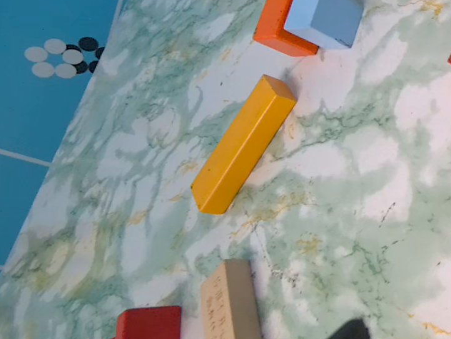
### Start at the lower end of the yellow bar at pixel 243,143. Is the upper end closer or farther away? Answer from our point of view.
closer

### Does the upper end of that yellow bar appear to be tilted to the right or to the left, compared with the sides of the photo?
to the right

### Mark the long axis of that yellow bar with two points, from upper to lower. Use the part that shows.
282,81 and 200,211

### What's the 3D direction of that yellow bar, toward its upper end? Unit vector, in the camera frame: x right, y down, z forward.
x=0.41, y=-0.80, z=-0.43

